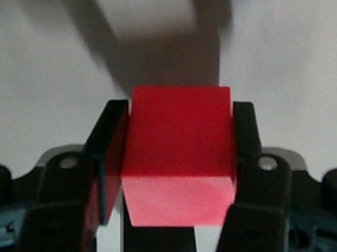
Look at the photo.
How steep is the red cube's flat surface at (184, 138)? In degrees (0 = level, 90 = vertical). 89°
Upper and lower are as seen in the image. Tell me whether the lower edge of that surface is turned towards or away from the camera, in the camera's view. Towards the camera
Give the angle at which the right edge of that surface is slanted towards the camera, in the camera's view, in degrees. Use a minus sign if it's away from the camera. 6
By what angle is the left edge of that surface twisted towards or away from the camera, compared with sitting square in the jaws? 2° away from the camera
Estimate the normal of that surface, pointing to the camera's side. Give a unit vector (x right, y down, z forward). x=-0.11, y=-0.53, z=-0.84
